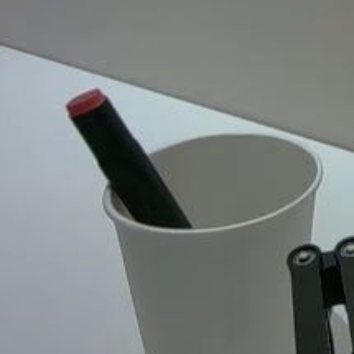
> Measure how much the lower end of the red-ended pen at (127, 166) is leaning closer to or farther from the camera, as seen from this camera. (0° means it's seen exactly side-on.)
farther by 15 degrees
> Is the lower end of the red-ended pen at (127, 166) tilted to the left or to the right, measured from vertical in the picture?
right
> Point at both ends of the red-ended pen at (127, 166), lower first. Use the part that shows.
(174, 237) and (79, 94)
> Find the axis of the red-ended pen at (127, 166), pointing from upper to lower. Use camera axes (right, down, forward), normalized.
[0.51, 0.81, 0.29]
